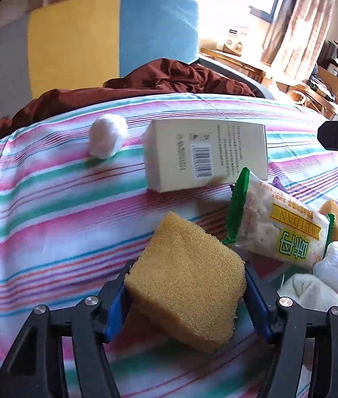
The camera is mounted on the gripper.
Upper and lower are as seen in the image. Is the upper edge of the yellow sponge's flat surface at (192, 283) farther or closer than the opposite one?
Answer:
Farther.
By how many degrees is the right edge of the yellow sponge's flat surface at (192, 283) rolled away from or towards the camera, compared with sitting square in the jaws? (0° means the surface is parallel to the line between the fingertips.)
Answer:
Away from the camera by 6°.
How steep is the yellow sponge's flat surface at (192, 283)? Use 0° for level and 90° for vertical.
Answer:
3°.
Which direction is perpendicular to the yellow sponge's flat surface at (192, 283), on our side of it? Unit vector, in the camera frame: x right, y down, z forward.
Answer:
x=0.04, y=-0.62, z=-0.78
